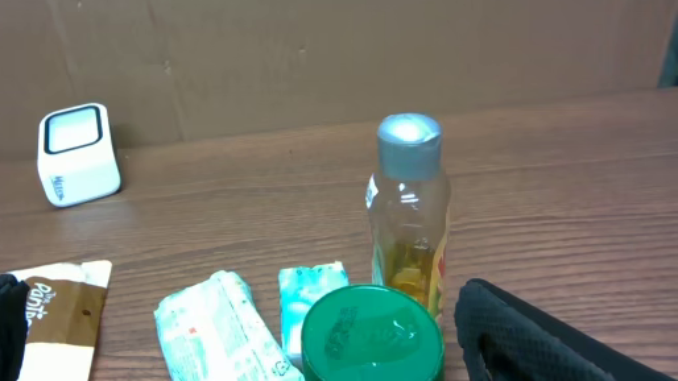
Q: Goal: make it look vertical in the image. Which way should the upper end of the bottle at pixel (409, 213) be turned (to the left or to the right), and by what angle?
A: turn it right by 1 degree
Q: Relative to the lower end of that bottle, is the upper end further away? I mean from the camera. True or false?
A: false
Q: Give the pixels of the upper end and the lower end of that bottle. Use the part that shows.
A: (406, 114) and (411, 319)
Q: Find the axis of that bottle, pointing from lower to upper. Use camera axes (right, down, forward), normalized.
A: [-0.06, -0.91, -0.42]
